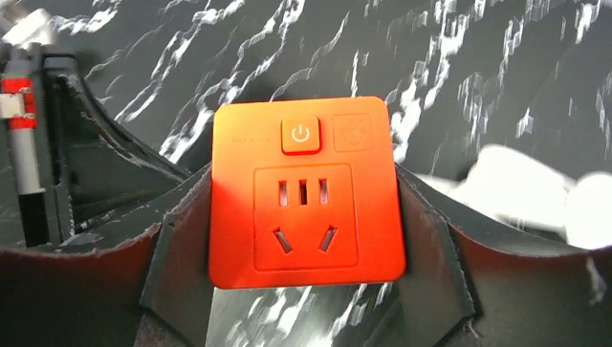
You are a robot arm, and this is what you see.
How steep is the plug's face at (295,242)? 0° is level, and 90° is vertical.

5 degrees.

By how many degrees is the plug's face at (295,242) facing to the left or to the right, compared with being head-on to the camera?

To the left by 5 degrees.

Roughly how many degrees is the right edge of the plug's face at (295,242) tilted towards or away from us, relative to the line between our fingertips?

Towards us by 2 degrees.

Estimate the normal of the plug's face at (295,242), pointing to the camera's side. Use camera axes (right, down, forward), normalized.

[-0.06, -0.23, -0.97]

